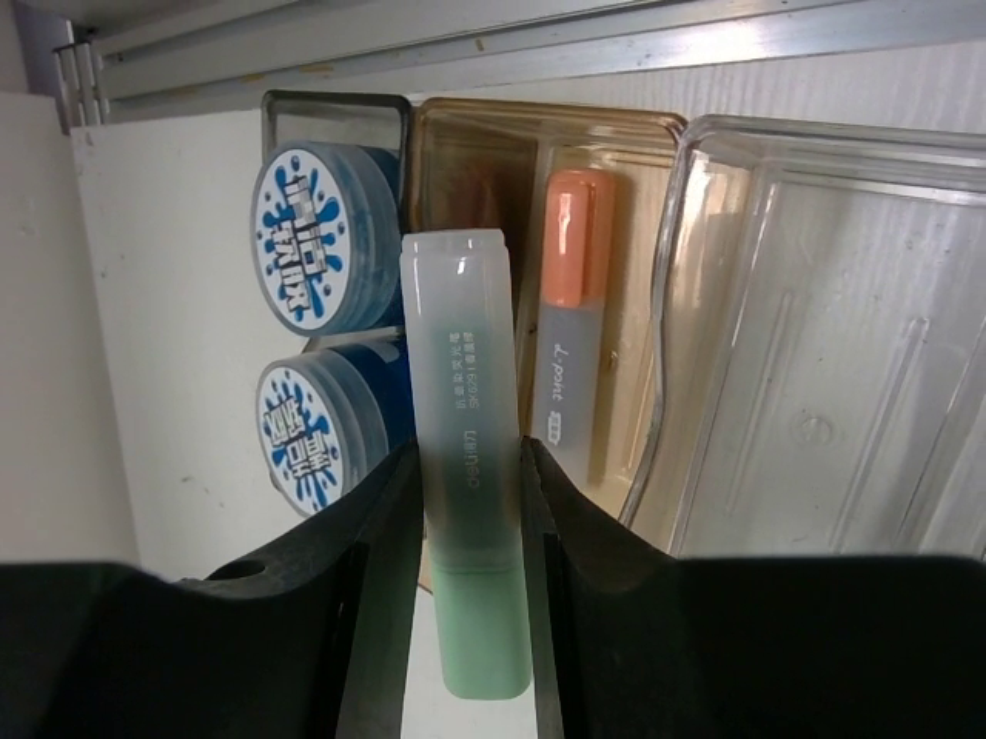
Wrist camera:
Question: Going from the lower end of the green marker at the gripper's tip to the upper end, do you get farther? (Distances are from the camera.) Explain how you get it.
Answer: Ends: upper (450, 231); lower (486, 701)
Axis, lower to upper (right, down, forward): (-0.06, -0.98, -0.20)
Result: nope

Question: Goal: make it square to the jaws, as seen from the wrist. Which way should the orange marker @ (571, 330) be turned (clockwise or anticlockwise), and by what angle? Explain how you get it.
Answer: Ends: upper (580, 169); lower (562, 485)
Axis, lower to upper (right, down, forward): (0.02, -0.95, -0.31)
Fingers: (0.00, -0.76, 0.65)
Result: turn it anticlockwise by 2 degrees

